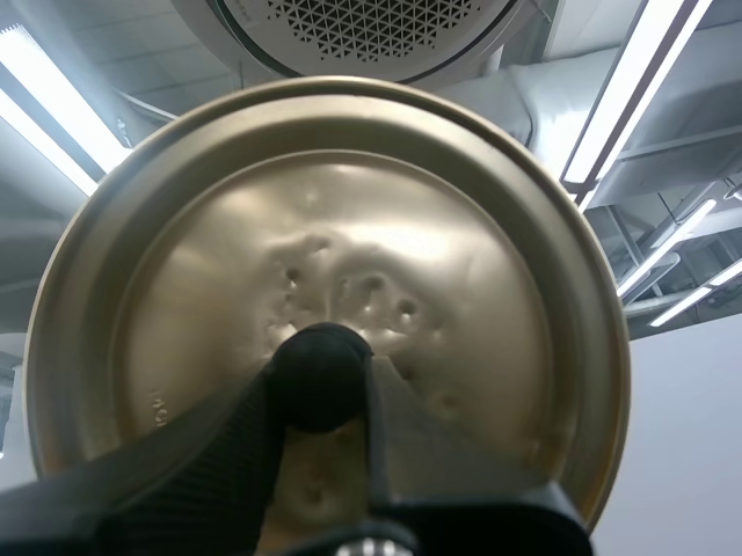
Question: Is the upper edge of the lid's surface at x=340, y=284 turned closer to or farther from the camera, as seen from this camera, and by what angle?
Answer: 3° farther

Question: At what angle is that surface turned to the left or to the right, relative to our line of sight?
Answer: 4° left

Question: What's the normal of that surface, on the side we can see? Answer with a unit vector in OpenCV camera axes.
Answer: (-0.01, -0.06, -1.00)

